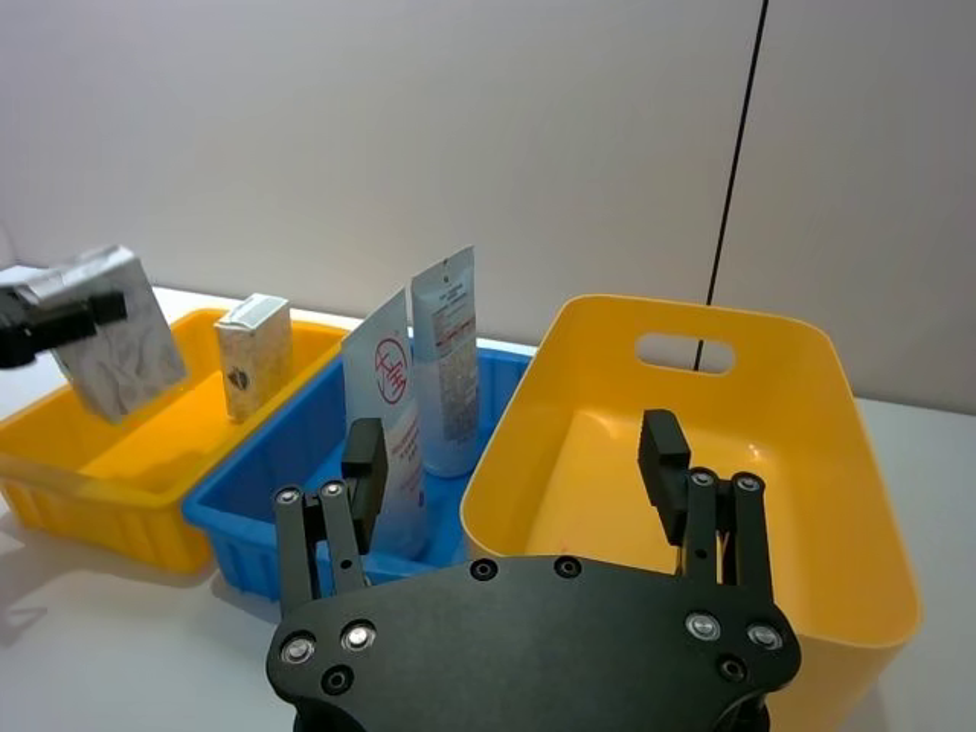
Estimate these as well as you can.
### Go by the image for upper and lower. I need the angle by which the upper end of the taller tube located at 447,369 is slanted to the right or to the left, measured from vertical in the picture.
2° left

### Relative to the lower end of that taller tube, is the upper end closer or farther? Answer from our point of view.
closer

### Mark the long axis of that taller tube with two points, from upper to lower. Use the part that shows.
442,248 and 451,490

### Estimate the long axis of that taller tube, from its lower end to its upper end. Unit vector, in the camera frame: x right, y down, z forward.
[0.00, -0.88, -0.47]

